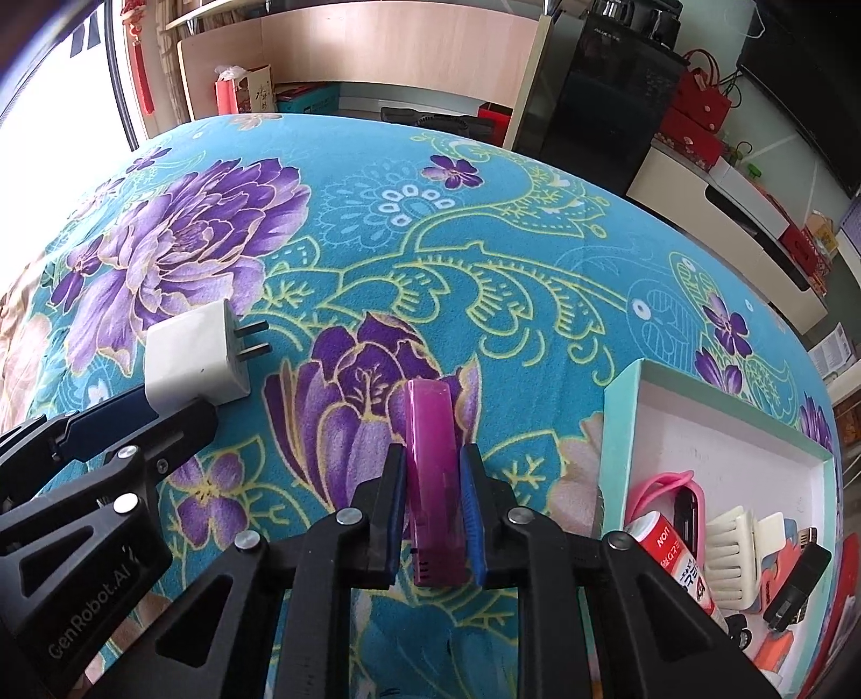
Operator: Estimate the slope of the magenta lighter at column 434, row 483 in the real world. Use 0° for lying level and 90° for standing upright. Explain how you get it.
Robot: Ends: upper column 429, row 377; lower column 439, row 588
Axis, lower to upper (right, down, forward): (-0.04, -0.83, 0.55)
Up: (0.10, -0.48, -0.87)
Result: 5°
